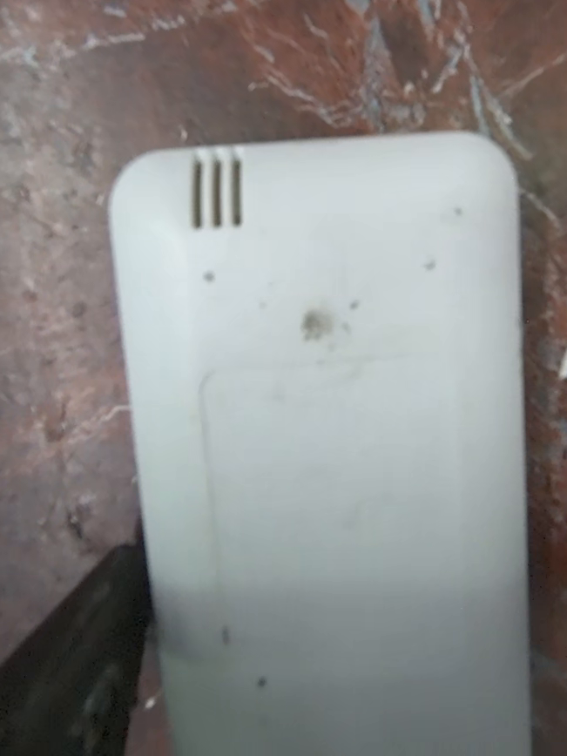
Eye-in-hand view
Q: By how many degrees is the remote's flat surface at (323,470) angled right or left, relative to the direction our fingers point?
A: 2° right.
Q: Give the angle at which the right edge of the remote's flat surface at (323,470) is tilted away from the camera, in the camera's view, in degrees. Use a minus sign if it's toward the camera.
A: -1
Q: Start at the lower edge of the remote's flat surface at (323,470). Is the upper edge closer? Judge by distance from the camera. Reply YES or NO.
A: YES
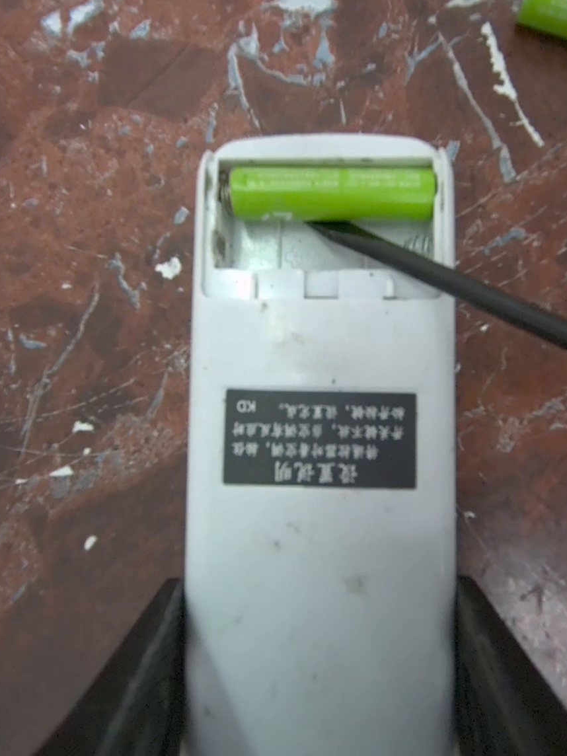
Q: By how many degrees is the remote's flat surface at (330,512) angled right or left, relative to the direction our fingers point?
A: 3° left.
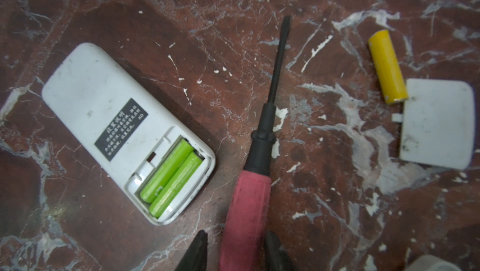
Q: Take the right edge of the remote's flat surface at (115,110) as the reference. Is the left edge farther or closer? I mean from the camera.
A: Farther.
